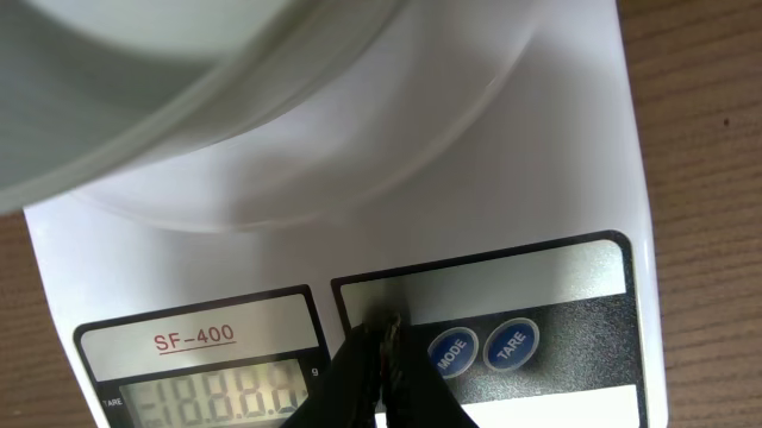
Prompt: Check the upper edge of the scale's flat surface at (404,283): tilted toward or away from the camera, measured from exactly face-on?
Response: Toward

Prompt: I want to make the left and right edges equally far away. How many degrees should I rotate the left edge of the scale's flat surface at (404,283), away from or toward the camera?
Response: Turn it toward the camera by 3°

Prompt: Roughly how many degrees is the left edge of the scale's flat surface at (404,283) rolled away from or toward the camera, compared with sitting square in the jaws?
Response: Away by 6°

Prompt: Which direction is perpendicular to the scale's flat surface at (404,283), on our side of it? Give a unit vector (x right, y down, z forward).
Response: (-0.11, 0.18, -0.98)

